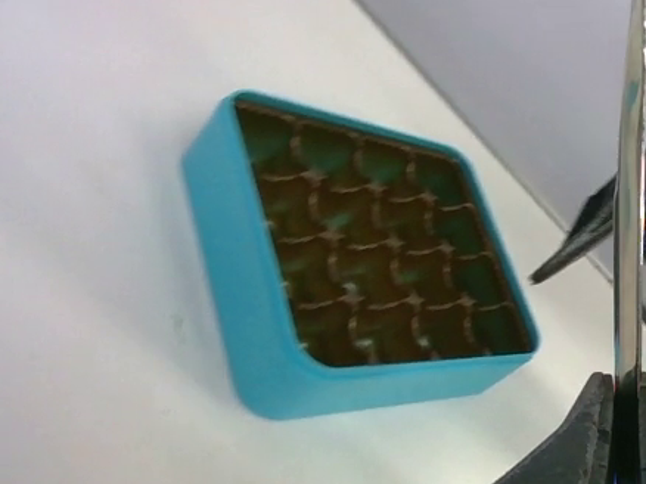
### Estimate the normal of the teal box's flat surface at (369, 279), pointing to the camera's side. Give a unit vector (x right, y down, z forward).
(0.43, -0.55, -0.72)

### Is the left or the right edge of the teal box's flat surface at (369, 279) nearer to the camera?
left

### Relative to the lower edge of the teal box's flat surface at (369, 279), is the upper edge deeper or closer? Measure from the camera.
deeper

